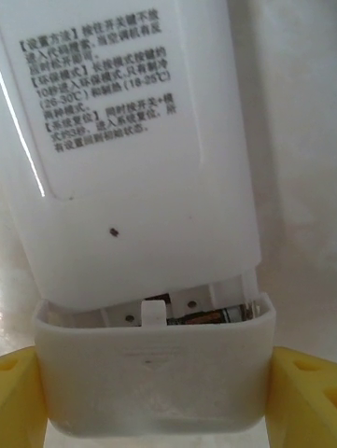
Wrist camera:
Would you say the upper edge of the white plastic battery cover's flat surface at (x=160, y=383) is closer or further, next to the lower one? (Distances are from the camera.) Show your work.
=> Normal (right, down, forward): (0.05, 0.29, -0.96)
Result: closer
